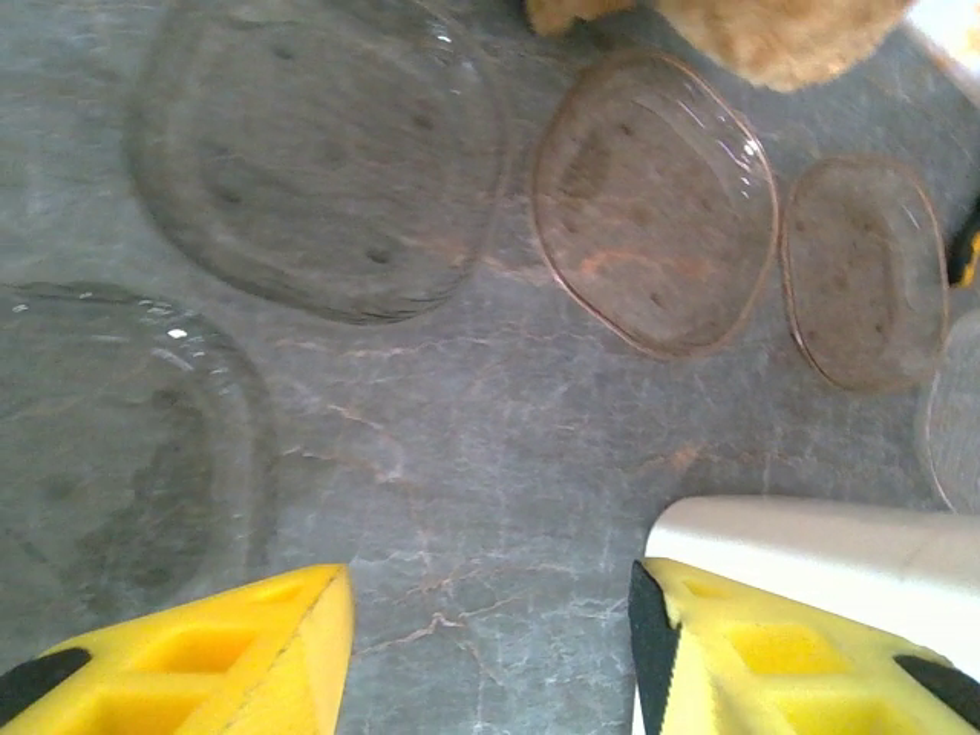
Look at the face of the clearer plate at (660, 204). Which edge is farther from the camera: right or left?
The right edge.
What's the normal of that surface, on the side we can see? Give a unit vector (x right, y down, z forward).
x=0.40, y=-0.05, z=-0.91
